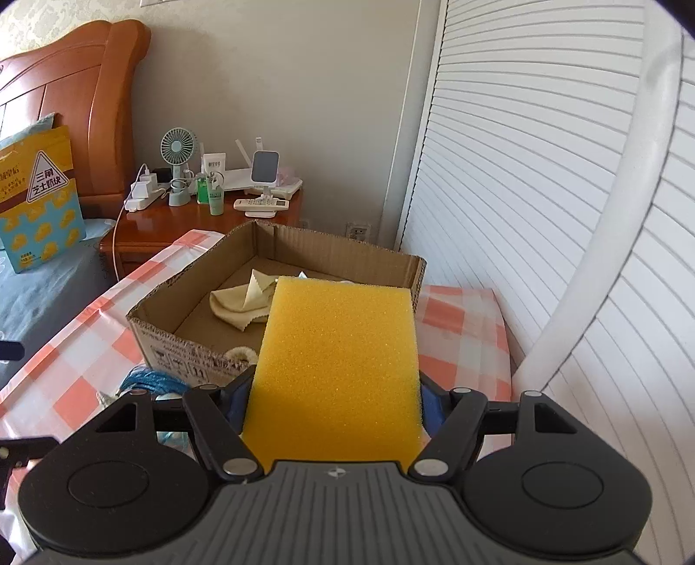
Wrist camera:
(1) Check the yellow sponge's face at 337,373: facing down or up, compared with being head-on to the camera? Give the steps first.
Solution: Normal (right, down, forward): x=0.04, y=-0.63, z=-0.77
Result: Up
